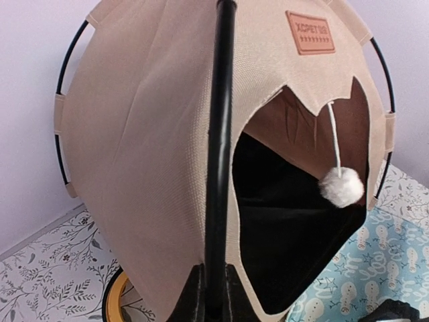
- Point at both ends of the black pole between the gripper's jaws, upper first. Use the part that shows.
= x=225, y=0 and x=211, y=321
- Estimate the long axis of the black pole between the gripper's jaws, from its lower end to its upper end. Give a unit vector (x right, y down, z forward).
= [0.04, -1.00, 0.00]
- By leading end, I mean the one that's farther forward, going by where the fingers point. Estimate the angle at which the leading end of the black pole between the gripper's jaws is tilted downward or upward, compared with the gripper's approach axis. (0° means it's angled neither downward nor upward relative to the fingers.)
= 64 degrees up
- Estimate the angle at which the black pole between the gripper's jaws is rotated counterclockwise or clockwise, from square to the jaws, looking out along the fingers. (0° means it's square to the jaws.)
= 3 degrees CW
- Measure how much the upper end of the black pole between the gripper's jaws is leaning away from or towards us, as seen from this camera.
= 0 degrees
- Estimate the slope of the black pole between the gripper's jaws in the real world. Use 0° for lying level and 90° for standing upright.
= 48 degrees
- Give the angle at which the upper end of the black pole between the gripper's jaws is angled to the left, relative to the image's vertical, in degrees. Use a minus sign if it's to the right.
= -2
